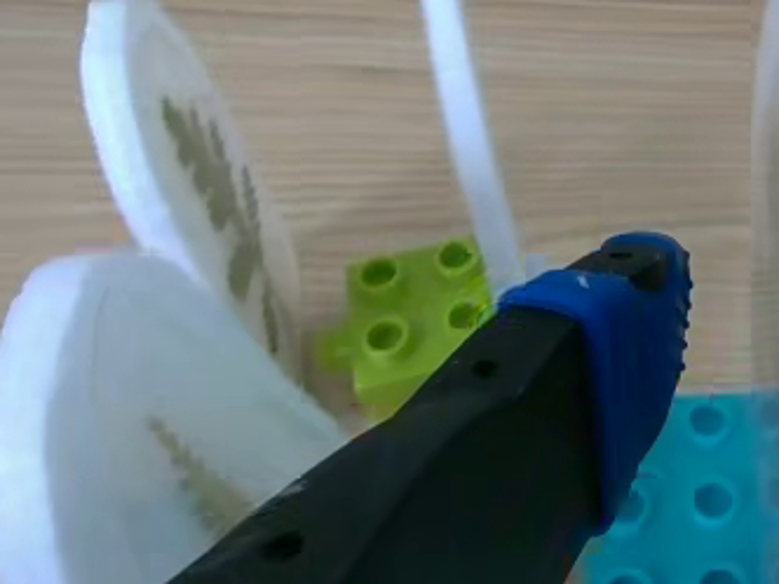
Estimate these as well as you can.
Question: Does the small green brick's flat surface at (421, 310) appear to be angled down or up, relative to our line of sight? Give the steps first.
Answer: Normal (right, down, forward): [-0.22, -0.56, -0.80]
Result: Up

